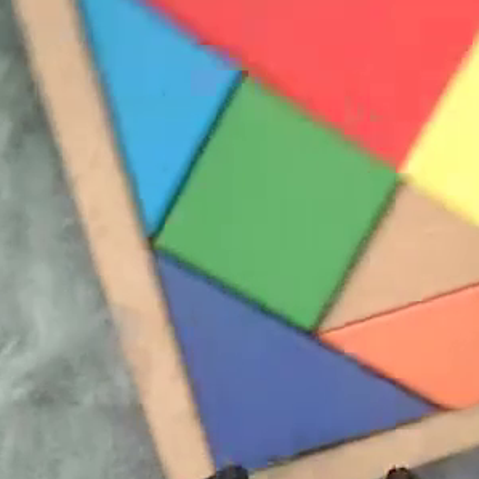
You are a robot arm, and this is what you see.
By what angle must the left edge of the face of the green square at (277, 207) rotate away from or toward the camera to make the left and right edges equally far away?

turn it away from the camera by 8°

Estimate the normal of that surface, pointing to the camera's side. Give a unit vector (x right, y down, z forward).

[0.09, 0.02, -1.00]

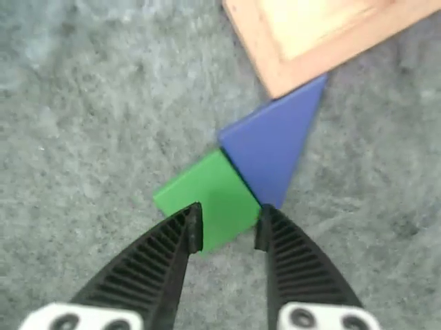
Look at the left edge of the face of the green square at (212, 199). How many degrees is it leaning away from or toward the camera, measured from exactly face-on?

0°

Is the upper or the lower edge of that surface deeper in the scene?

lower

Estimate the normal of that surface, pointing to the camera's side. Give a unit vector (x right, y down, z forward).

[0.03, 0.31, -0.95]

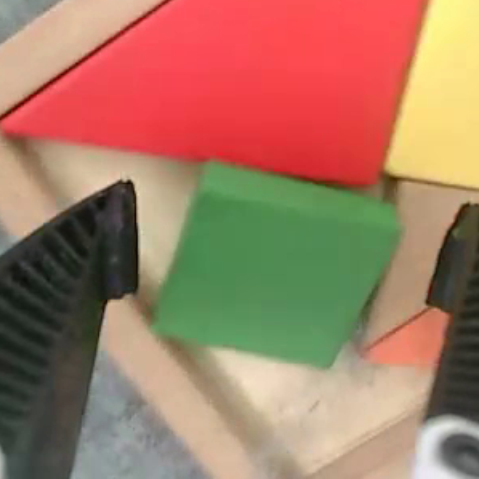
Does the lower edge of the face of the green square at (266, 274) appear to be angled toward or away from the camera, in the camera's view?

away

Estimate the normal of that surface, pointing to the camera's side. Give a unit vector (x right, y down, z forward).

[0.03, 0.58, -0.81]

